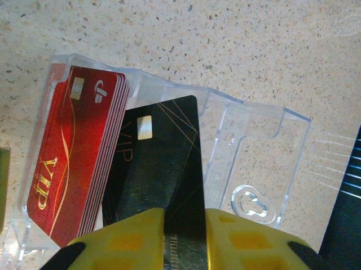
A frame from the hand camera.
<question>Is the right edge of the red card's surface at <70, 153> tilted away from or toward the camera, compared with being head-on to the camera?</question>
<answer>toward</answer>
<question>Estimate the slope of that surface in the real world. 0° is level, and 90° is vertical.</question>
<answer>71°</answer>
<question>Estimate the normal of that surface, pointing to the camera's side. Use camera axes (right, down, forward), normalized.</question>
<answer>(-0.56, -0.11, -0.82)</answer>
